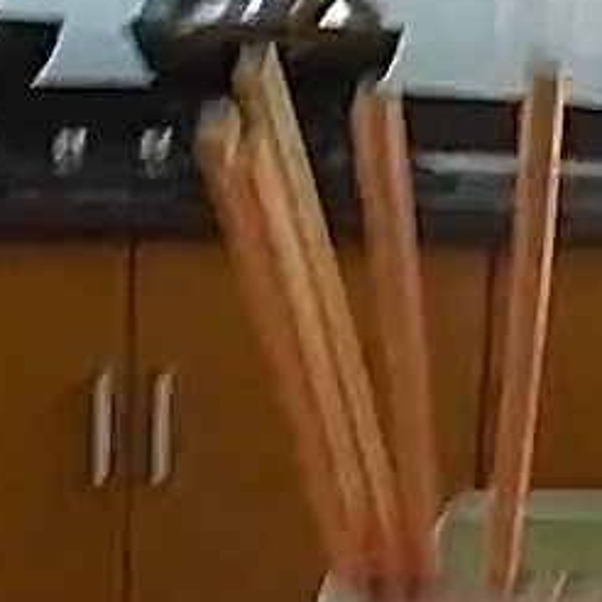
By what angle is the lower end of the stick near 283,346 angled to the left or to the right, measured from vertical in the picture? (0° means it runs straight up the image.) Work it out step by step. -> Ends: lower 350,585; upper 210,109
Result: 16° right.
